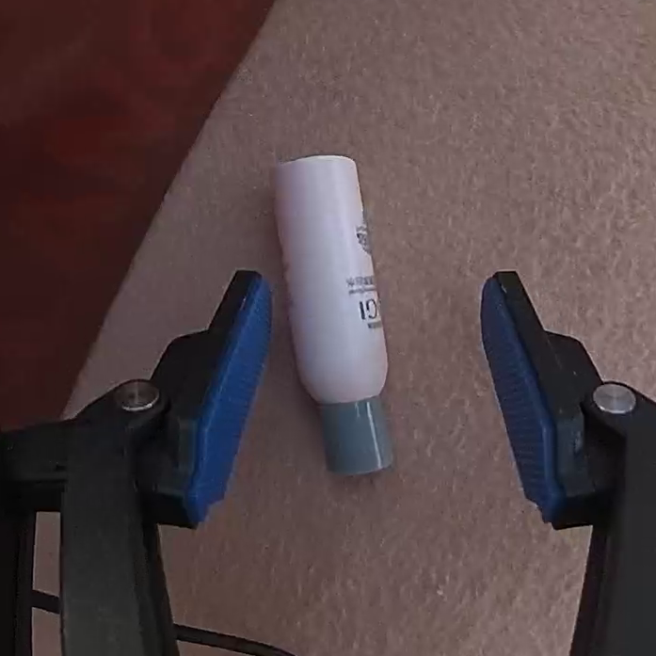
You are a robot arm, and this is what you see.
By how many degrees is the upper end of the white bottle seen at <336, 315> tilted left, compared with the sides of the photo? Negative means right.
8
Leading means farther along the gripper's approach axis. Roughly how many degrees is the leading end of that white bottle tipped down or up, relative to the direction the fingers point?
up by 62 degrees
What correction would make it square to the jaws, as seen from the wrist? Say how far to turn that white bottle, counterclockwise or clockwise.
turn it clockwise by 10 degrees
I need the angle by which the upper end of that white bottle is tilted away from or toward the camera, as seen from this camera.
toward by 4 degrees
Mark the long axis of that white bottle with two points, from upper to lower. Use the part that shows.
<314, 156> and <361, 473>
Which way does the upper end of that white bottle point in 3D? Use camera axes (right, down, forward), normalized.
x=-0.14, y=-0.99, z=-0.08
